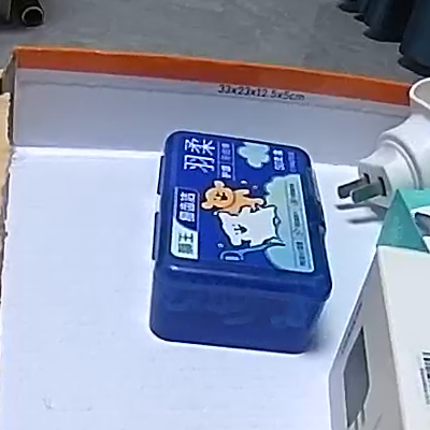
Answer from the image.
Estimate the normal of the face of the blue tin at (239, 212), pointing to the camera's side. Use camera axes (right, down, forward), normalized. [0.16, -0.79, -0.59]
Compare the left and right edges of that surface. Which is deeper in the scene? Right
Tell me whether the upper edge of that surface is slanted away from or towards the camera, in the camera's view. Away
